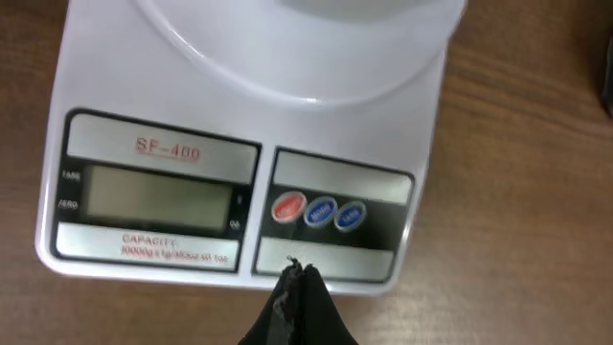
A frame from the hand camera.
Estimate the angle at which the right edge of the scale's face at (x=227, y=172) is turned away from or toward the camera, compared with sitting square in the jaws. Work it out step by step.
Normal (right, down, forward): x=0.26, y=0.14, z=-0.95
Line between the fingertips: x=1.00, y=0.01, z=0.00
Result: Away from the camera by 15 degrees.
